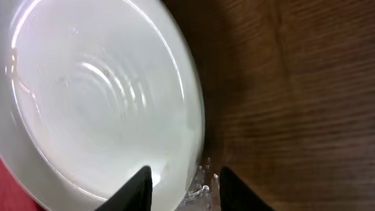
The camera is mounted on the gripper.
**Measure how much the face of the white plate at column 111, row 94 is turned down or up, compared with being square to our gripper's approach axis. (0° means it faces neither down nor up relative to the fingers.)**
up by 12°

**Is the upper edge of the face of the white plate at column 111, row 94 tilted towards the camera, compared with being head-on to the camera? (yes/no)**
yes

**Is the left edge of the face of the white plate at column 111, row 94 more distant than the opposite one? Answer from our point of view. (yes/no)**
yes

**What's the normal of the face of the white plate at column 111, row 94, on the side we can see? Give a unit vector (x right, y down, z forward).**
[-0.32, 0.20, -0.93]

